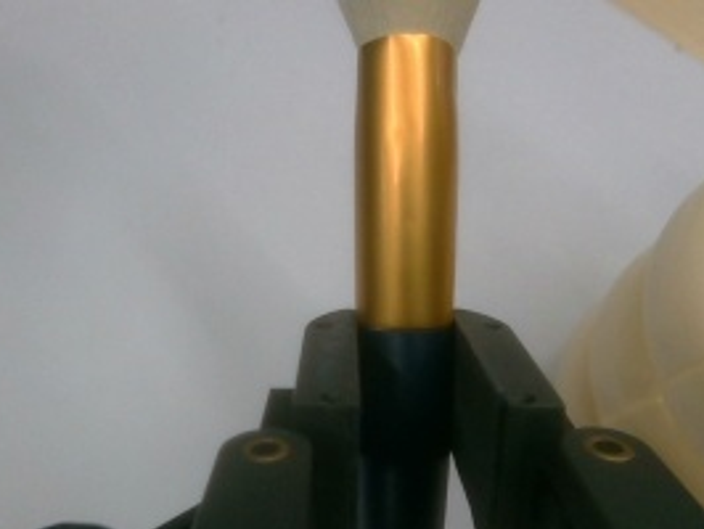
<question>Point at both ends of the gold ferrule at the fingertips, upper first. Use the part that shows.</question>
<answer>(410,34) and (404,329)</answer>
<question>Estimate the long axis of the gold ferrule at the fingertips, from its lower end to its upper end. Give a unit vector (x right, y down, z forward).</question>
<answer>(0.01, -1.00, -0.04)</answer>
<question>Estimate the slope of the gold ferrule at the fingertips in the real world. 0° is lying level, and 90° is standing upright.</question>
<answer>33 degrees.</answer>
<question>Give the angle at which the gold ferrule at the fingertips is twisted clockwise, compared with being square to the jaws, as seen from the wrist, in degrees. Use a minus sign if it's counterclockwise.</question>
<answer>0</answer>
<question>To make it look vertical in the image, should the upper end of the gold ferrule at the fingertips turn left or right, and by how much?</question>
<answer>Turn it left by 1 degree.</answer>
